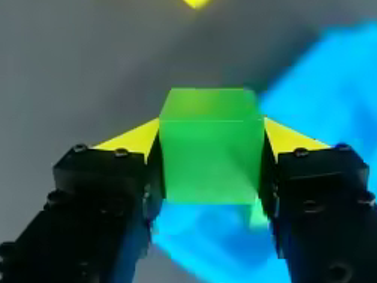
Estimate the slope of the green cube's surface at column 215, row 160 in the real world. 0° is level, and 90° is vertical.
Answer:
19°
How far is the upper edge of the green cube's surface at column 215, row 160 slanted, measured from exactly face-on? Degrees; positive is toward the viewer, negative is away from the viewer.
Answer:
25
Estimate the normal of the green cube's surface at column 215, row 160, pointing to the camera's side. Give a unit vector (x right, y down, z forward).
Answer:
x=-0.12, y=0.37, z=-0.92
